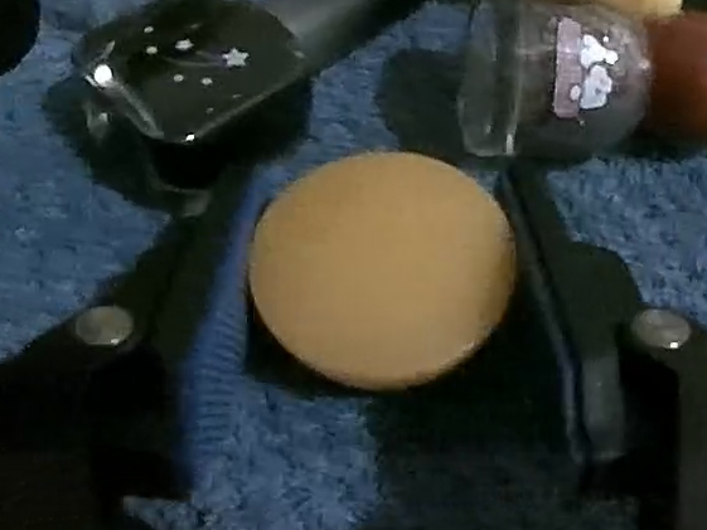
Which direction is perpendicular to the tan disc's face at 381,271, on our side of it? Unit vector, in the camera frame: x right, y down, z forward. (-0.09, -0.41, -0.91)
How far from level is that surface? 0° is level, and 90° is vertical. 9°
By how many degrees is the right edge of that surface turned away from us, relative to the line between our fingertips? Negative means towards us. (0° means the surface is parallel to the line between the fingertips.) -4
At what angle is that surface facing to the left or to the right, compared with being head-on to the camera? To the left by 4°
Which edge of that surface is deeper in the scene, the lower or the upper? The upper edge
